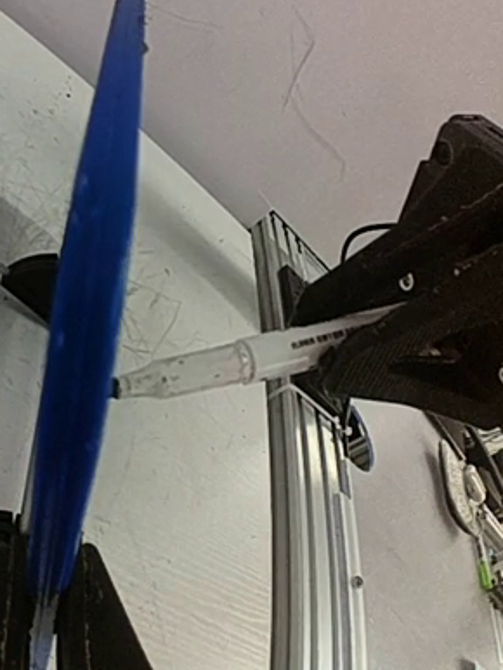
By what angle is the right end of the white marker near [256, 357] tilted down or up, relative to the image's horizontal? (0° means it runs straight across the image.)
up by 16°
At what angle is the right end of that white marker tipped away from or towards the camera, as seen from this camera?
away from the camera by 24°
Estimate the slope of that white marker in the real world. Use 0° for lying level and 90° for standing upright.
41°
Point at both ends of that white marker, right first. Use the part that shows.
[398, 313] and [113, 395]
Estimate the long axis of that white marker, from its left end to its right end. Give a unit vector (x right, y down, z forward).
(0.89, -0.23, 0.38)
